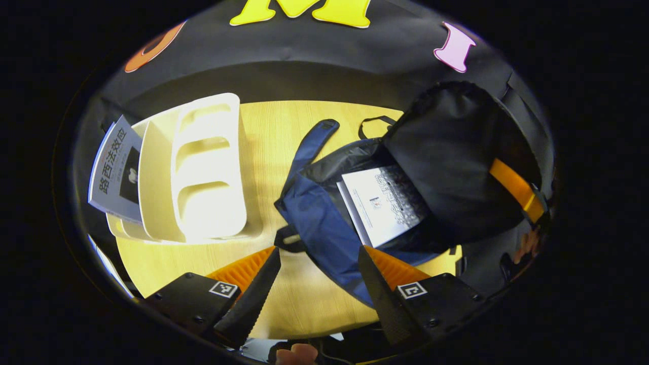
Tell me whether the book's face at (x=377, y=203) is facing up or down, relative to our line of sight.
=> Up.
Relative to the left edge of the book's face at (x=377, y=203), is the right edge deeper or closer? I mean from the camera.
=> Deeper.
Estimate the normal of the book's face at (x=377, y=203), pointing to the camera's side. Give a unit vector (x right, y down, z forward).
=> (0.20, -0.35, -0.91)
